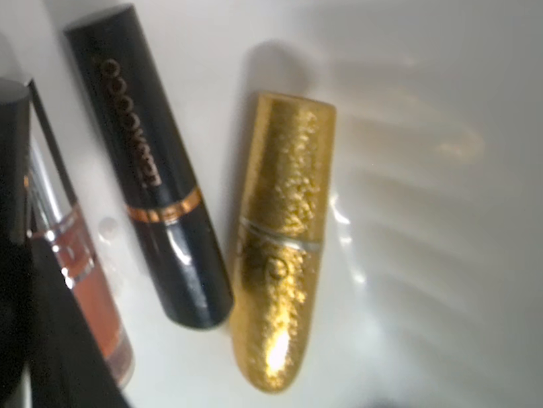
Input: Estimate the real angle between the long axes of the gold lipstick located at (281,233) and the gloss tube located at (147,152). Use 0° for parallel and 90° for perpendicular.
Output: 26°
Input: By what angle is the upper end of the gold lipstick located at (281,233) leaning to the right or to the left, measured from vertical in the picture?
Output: Right by 6°
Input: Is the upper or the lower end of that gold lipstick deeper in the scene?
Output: Lower
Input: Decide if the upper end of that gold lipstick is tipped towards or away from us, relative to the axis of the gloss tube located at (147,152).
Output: Away
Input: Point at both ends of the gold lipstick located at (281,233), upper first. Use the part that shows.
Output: (296,96) and (265,392)
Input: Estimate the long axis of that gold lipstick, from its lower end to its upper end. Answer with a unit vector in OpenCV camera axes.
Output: x=0.18, y=-0.94, z=-0.28
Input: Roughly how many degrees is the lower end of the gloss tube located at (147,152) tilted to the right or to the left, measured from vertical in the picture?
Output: Right by 18°
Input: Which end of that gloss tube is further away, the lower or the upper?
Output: Lower
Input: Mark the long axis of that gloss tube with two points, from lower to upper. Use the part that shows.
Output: (205,328) and (100,11)
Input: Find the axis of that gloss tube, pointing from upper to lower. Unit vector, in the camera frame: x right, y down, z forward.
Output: x=0.18, y=0.83, z=0.53
